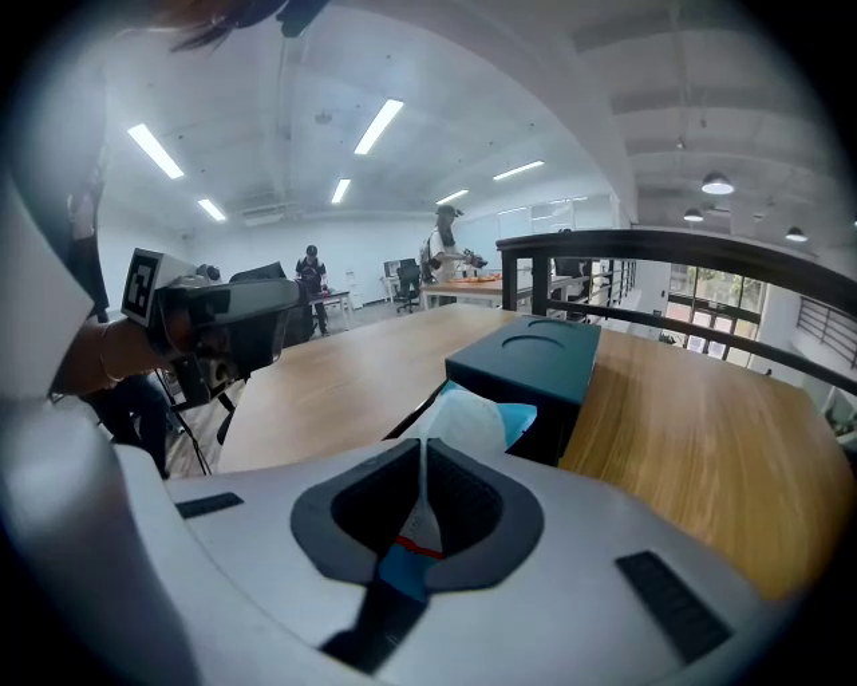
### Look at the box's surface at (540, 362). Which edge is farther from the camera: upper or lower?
Upper

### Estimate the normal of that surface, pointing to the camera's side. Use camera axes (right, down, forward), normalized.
x=-0.11, y=-0.92, z=-0.37

